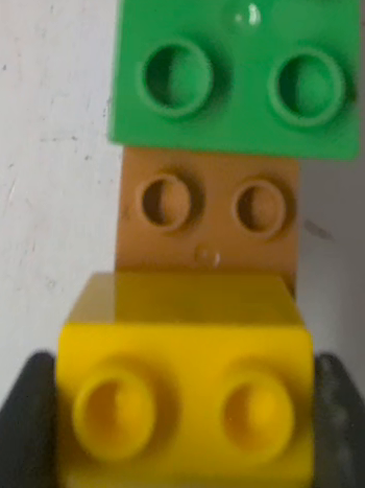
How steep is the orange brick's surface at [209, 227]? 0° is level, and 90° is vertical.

14 degrees

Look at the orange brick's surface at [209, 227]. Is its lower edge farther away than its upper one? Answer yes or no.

yes

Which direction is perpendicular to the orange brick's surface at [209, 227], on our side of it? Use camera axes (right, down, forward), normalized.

x=-0.02, y=0.34, z=-0.94

